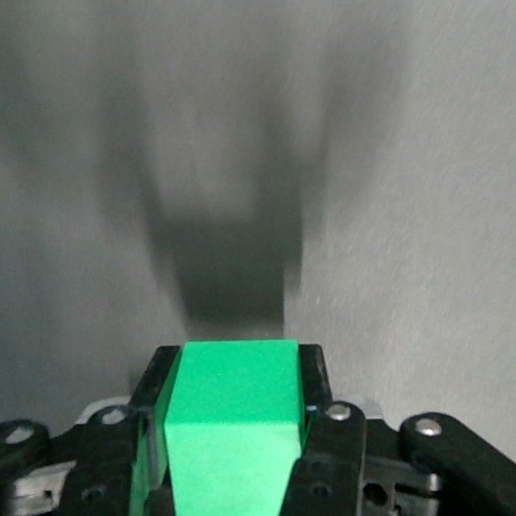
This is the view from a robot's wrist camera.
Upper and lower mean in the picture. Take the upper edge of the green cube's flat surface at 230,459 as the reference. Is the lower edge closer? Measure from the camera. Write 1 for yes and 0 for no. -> 0
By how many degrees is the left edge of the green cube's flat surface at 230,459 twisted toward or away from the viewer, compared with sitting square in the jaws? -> 2 degrees away
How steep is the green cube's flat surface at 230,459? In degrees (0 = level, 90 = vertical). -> 9 degrees
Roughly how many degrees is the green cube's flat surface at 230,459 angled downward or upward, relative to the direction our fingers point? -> 7 degrees down
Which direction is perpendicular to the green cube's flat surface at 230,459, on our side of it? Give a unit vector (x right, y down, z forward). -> x=-0.07, y=0.32, z=-0.95
